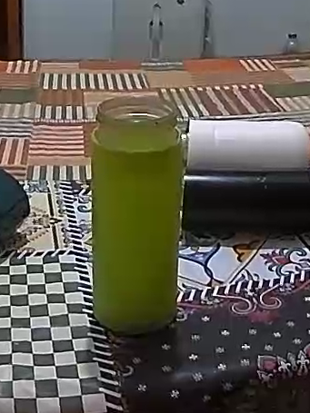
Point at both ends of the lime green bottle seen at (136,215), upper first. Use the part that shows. (138,94) and (131,333)
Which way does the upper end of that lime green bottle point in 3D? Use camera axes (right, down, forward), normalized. [0.03, -0.89, -0.46]
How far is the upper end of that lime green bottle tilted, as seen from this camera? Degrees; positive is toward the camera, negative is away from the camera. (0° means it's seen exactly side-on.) 30
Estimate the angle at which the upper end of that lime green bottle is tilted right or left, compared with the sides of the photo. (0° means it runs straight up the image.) 2 degrees right.
